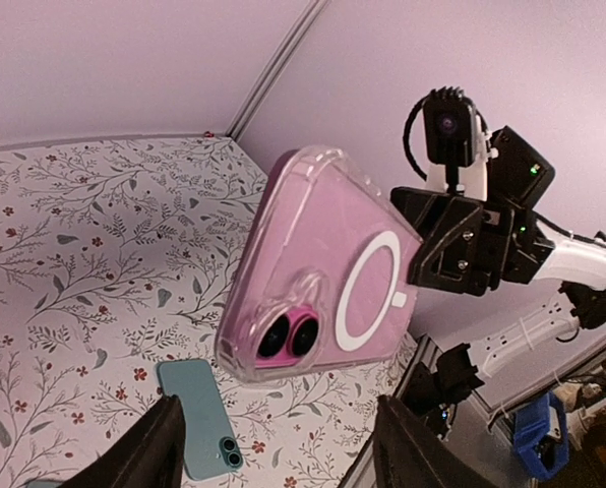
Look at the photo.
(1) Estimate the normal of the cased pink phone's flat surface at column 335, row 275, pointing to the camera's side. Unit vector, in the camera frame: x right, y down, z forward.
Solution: [0.77, 0.26, -0.59]
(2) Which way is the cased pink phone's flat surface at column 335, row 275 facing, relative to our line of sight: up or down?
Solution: down
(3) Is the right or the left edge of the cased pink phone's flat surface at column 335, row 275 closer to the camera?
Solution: left
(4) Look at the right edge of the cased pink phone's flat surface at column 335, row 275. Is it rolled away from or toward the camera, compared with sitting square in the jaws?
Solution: away
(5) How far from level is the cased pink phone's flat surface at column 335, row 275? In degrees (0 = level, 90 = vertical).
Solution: 55 deg
